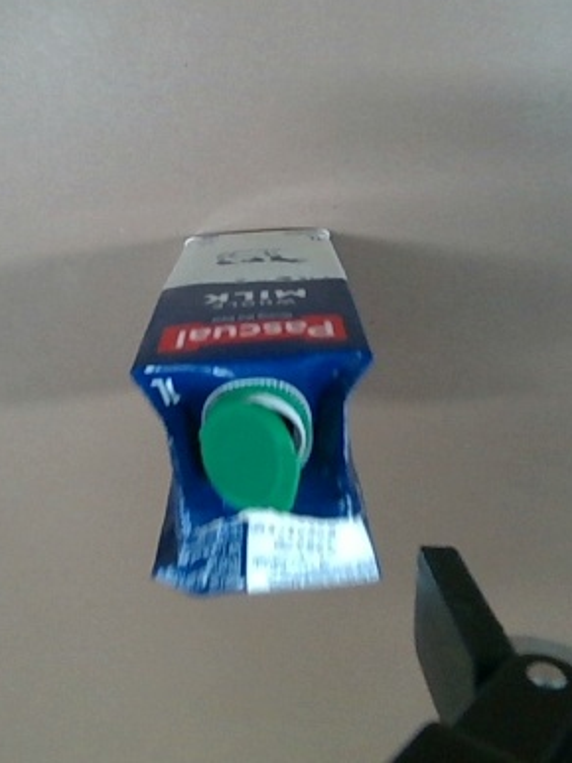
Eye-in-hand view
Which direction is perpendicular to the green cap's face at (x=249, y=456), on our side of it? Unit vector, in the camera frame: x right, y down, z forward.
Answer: (-0.32, 0.17, -0.93)
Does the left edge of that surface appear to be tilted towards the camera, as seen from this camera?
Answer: No
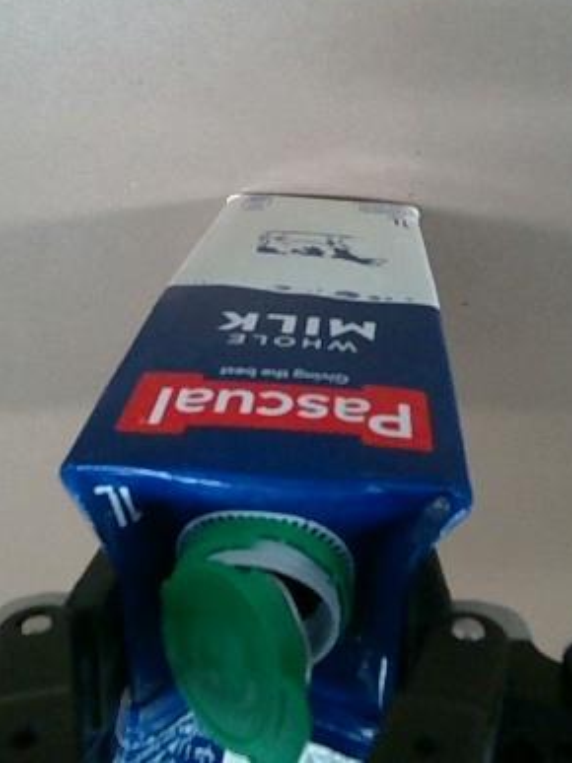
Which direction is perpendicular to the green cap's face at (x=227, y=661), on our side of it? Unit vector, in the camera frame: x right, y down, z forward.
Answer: (-0.52, 0.27, -0.81)
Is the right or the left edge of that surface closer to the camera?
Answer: The right edge
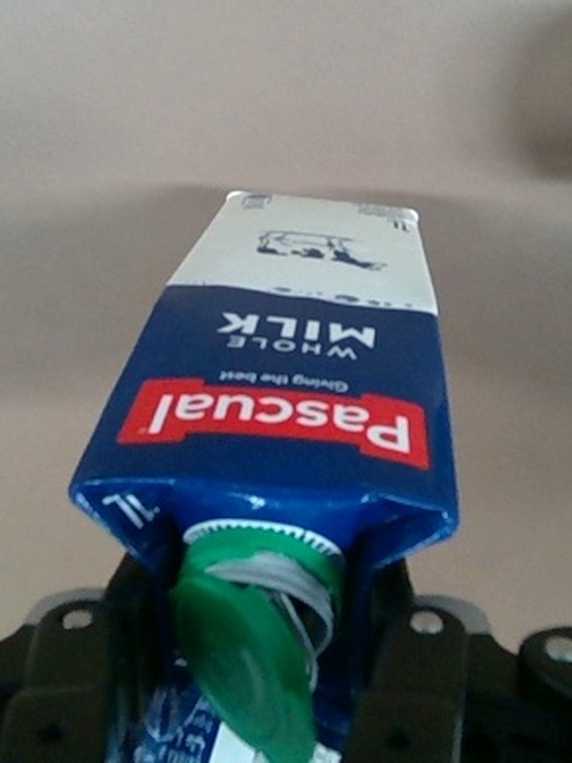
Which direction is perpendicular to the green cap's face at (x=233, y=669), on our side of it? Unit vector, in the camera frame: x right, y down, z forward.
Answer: (-0.52, 0.37, -0.77)
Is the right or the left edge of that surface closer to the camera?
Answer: The right edge
